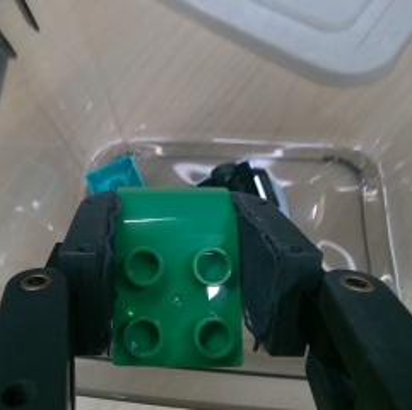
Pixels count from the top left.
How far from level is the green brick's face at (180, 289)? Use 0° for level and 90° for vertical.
11°
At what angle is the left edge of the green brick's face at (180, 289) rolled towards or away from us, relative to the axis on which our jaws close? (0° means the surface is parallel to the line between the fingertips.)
0°
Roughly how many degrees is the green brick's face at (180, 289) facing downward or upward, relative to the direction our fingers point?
27° upward
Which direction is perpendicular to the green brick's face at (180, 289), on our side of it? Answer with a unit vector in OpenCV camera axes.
x=0.16, y=-0.16, z=-0.97
